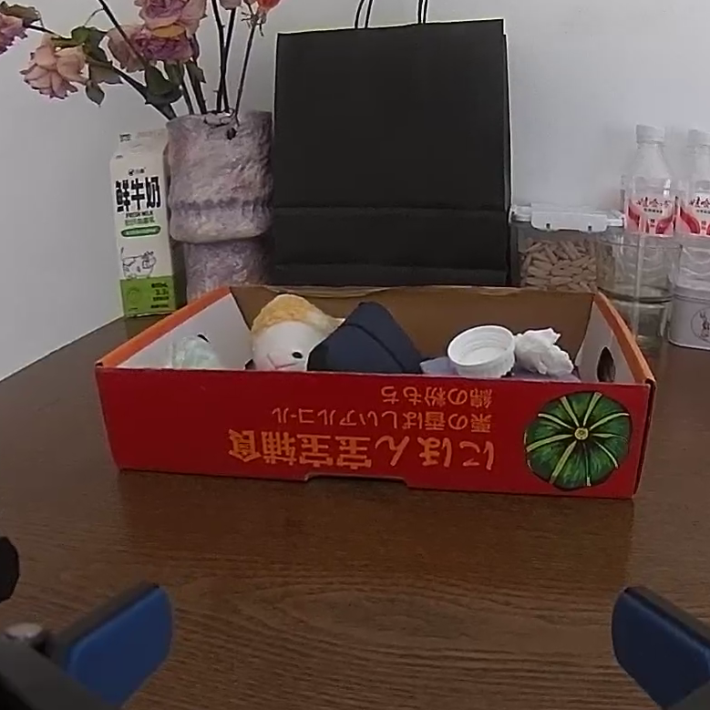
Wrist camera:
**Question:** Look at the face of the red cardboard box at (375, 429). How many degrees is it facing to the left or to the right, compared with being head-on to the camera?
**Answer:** left by 11°

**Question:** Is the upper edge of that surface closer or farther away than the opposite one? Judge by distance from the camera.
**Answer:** closer

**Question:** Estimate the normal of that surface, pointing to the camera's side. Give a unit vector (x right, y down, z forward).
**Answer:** [-0.20, 0.35, -0.91]

